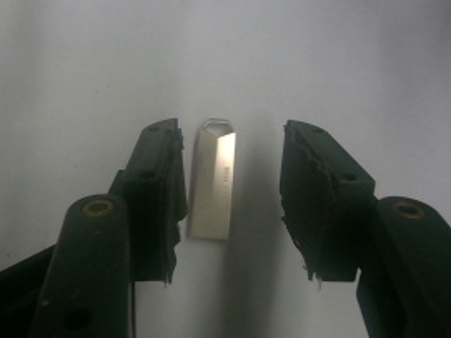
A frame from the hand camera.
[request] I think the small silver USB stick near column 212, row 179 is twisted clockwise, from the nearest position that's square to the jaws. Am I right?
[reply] Yep.
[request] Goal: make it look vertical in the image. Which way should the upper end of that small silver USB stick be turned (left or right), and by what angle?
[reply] Turn it left by 6°.
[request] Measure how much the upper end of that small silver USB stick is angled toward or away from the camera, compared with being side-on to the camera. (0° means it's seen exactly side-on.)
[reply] Away from the camera by 8°.
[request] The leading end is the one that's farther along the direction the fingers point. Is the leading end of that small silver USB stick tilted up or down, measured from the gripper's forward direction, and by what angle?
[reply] Up by 59°.
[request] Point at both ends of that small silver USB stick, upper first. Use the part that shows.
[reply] column 219, row 119 and column 205, row 240
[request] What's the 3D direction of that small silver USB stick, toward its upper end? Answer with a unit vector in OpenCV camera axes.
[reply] [0.11, -0.98, 0.16]
